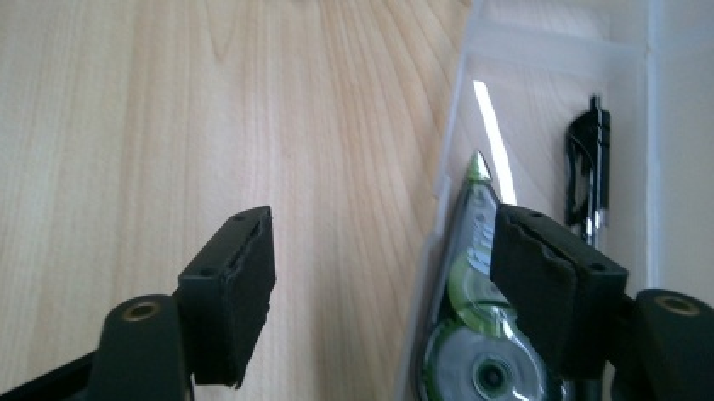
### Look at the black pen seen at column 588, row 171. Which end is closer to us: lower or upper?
Lower

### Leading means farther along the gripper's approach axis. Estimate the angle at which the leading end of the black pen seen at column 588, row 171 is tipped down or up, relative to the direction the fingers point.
53° up

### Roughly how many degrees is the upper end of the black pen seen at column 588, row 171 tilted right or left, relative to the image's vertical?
3° right

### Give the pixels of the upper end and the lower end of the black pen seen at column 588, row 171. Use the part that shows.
column 591, row 96 and column 585, row 244

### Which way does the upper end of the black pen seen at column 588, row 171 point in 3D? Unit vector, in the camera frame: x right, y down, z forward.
[0.24, -0.91, 0.33]

